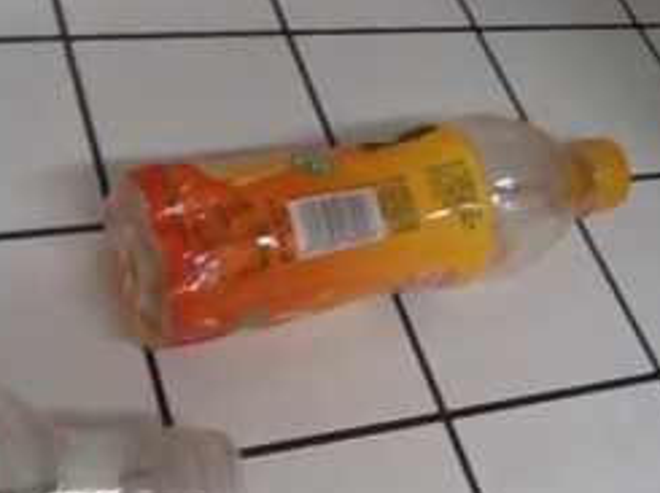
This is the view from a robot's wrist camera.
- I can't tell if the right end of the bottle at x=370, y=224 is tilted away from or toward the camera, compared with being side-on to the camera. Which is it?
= Away.
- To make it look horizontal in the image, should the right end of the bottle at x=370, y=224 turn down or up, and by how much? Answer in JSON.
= {"turn": "down", "degrees": 12}
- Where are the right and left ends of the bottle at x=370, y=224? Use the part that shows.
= x=629, y=172 and x=114, y=276
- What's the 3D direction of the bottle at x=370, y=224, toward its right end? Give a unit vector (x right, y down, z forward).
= [0.88, -0.18, 0.44]
